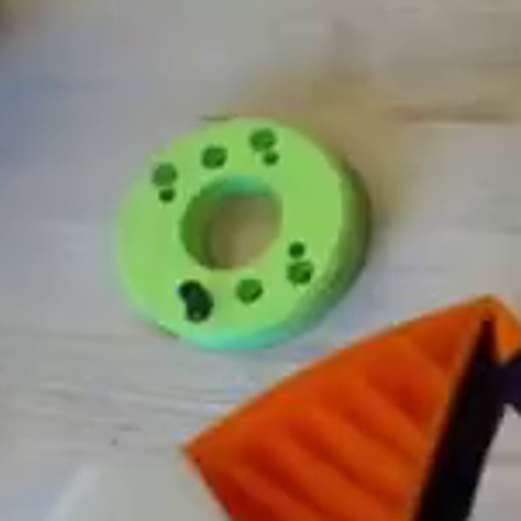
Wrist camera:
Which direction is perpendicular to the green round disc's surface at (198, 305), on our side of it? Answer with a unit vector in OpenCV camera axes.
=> [-0.38, -0.32, -0.87]
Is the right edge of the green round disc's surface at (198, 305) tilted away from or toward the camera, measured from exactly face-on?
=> toward the camera
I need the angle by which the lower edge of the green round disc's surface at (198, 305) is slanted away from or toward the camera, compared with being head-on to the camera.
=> 19° toward the camera
